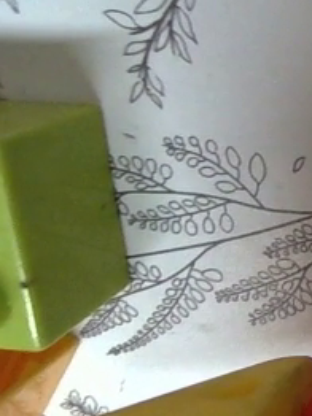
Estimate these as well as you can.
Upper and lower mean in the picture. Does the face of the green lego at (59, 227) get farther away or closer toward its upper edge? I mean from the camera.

closer

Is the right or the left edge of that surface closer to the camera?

left

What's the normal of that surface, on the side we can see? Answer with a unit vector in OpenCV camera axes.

(0.74, 0.17, -0.65)

